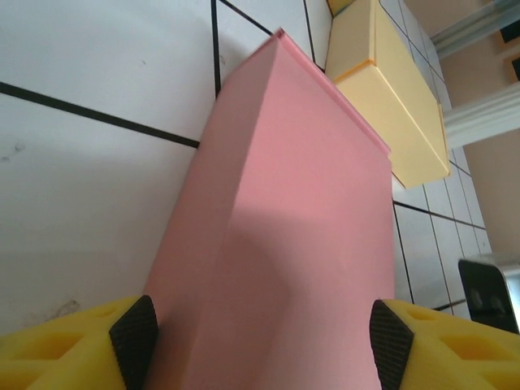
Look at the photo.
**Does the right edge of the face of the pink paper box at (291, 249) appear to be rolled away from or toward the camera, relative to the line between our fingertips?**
Away from the camera

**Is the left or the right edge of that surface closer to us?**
The left edge

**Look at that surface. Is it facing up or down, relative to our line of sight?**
Up

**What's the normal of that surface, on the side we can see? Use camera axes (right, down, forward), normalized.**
x=0.70, y=-0.25, z=-0.67

